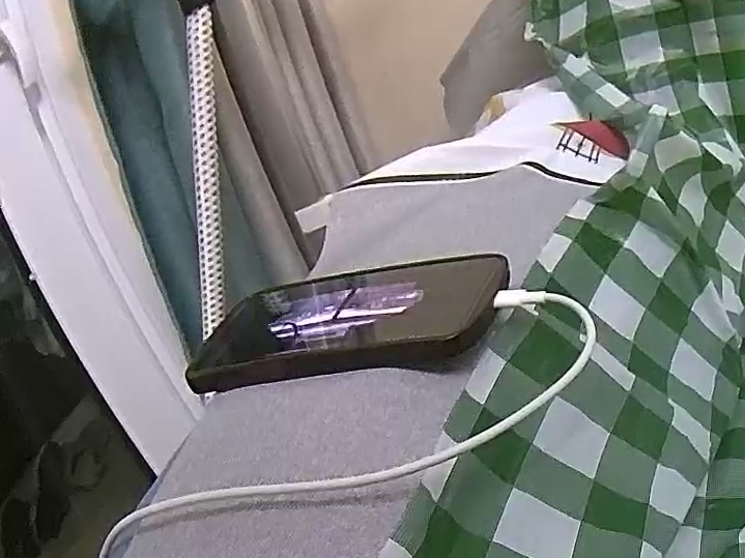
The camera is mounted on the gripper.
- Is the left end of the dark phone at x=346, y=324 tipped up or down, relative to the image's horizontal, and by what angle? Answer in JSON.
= {"direction": "down", "degrees": 11}
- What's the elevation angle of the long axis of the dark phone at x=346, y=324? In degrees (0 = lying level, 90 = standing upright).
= 7°
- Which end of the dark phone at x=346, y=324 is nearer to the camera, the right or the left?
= the right end
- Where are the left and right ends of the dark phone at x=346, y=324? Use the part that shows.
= x=184, y=363 and x=511, y=298
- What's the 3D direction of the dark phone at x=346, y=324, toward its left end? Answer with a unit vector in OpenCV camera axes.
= [-0.91, 0.13, 0.39]
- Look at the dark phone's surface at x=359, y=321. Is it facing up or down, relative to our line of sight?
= up
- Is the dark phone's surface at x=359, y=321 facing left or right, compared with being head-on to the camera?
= left
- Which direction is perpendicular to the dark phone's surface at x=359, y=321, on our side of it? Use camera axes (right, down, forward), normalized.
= [-0.30, -0.86, -0.42]
